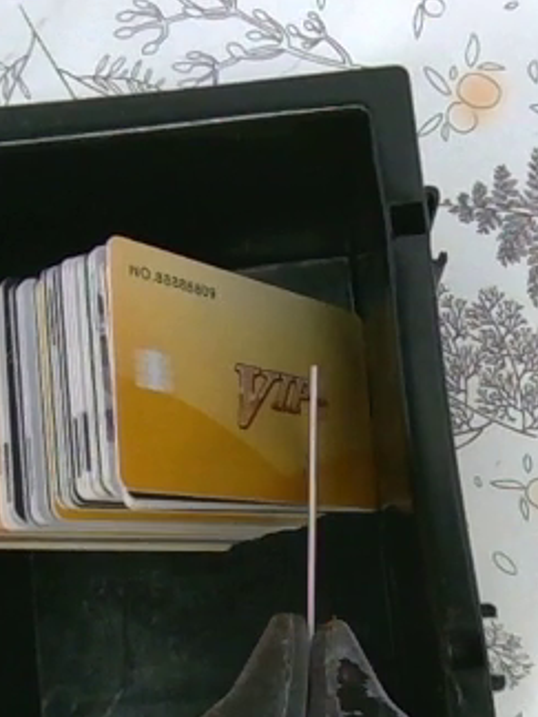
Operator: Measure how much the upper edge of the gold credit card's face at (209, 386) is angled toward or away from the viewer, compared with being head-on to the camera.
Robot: 17° away from the viewer
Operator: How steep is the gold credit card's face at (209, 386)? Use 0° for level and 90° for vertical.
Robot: 44°
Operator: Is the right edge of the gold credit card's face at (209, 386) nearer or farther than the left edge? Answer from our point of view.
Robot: farther
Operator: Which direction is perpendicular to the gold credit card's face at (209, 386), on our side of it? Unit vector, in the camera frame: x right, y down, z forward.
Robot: x=0.67, y=-0.25, z=-0.70
